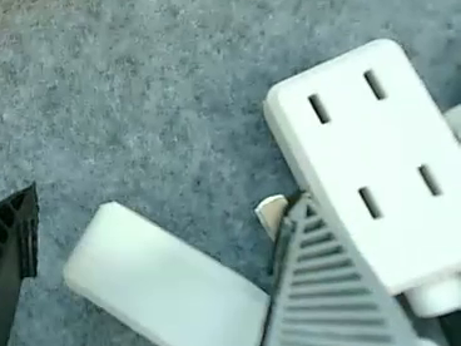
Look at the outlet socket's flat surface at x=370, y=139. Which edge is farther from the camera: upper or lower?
Upper
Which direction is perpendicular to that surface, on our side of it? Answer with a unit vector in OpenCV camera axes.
[0.00, -0.08, -1.00]
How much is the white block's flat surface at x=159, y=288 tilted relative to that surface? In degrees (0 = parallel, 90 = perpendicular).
5°
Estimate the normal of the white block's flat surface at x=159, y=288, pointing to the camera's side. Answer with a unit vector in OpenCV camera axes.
[0.05, -0.14, -0.99]
